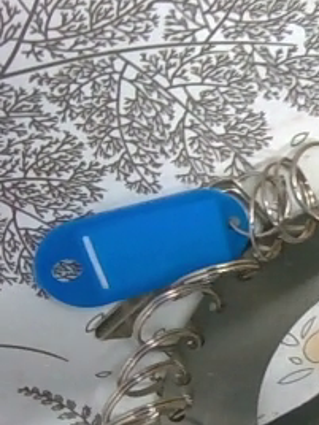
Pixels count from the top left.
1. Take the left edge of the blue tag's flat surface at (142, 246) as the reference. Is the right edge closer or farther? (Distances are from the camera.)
Farther
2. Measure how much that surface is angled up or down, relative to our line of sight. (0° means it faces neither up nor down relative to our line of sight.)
Down by 13°
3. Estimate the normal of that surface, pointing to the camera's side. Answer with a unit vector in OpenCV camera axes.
x=0.19, y=0.18, z=-0.97
